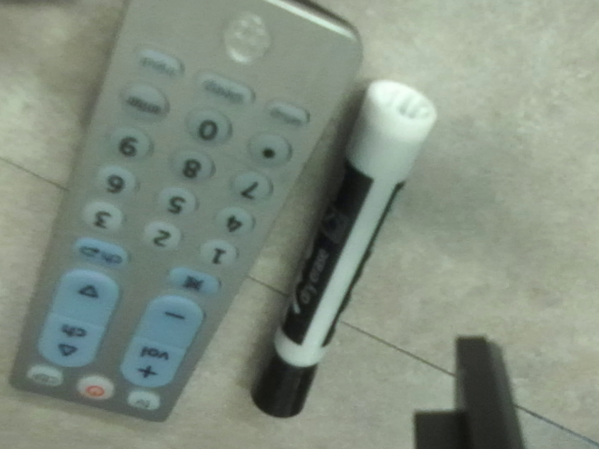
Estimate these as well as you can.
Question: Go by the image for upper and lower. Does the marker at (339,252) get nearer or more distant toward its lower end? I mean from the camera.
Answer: More distant

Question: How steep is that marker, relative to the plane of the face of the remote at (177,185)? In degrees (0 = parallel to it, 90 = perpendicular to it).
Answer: 2°

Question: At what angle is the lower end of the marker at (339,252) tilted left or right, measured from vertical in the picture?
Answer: 23° left

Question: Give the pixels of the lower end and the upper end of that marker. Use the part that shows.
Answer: (269,414) and (410,87)

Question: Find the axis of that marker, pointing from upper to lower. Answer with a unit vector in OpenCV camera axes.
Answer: (-0.29, 0.74, 0.61)

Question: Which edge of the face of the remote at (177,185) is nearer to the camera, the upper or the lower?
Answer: Upper

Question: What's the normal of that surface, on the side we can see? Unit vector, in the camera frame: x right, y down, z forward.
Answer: (-0.06, 0.66, -0.75)

